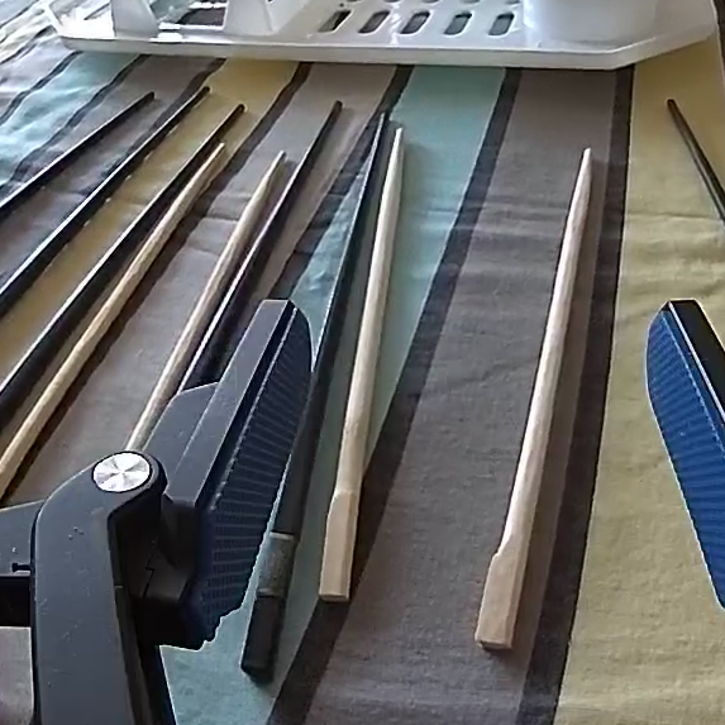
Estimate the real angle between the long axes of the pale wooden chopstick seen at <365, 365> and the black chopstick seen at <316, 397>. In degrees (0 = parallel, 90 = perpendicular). 2°
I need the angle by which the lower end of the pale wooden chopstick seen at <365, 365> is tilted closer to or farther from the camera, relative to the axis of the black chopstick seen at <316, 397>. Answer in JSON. {"direction": "none", "degrees": 0}
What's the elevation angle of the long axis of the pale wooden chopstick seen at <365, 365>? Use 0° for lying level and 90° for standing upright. 0°
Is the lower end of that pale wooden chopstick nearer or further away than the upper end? Nearer
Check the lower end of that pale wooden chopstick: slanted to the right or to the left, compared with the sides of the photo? Left
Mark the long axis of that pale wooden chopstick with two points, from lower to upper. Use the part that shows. <333, 600> and <402, 129>
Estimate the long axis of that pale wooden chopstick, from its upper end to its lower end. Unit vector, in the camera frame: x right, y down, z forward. (-0.12, 0.76, -0.64)
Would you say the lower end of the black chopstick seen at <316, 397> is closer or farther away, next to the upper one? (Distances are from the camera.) Closer
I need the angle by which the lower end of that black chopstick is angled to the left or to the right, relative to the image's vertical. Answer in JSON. {"direction": "left", "degrees": 13}
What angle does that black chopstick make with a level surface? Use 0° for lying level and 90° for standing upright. 0°
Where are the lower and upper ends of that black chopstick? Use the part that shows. <253, 680> and <389, 111>
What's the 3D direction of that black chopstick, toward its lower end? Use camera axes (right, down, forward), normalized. (-0.16, 0.76, -0.64)
